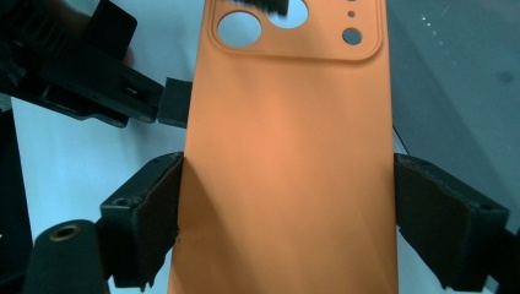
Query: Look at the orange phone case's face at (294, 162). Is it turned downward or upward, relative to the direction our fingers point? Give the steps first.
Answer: Normal (right, down, forward): x=-0.02, y=-0.17, z=-0.99
Fingers: x=-0.01, y=-0.31, z=0.95
Result: up
